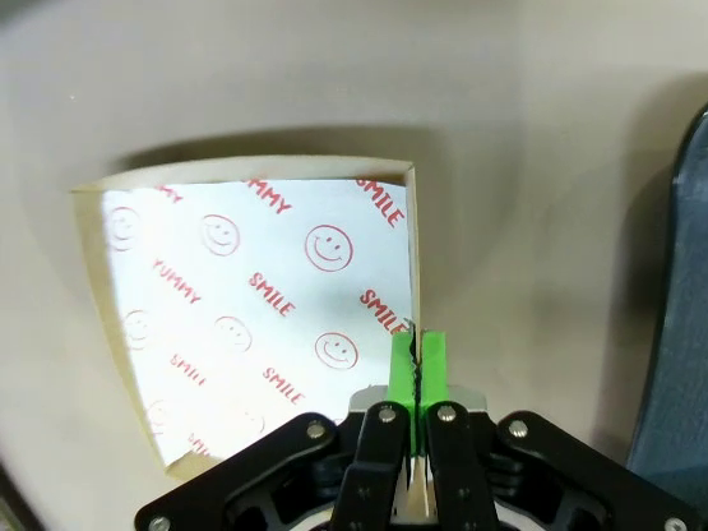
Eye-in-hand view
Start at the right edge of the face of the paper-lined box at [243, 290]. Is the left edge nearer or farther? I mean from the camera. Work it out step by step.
Normal (right, down, forward): [-0.17, 0.33, -0.93]
Result: farther
